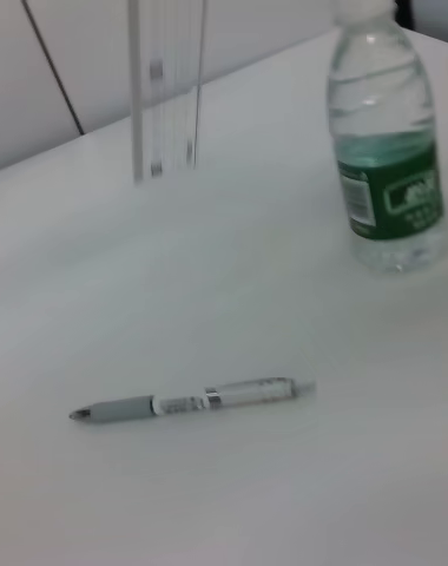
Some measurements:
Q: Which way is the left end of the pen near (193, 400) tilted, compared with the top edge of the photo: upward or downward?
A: down
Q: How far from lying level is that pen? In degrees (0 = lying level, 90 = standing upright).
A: 0°
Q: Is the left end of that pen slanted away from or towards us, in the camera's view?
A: away
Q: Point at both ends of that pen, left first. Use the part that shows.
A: (70, 418) and (313, 384)
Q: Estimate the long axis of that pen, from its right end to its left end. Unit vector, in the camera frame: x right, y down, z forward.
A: [-0.96, 0.17, 0.23]
